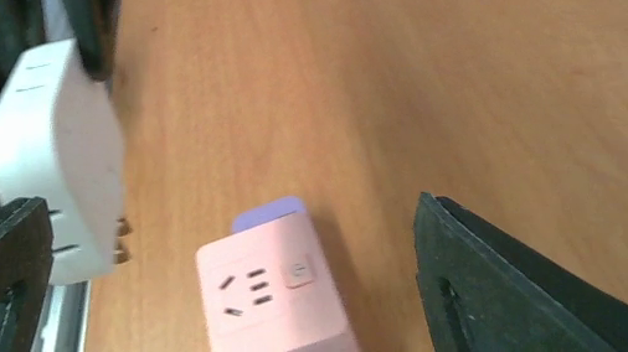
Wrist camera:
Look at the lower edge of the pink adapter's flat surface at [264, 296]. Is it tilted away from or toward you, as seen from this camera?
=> Toward
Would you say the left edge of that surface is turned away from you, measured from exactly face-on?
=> Yes
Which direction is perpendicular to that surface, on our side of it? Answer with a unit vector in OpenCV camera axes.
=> (-0.17, -0.53, -0.83)
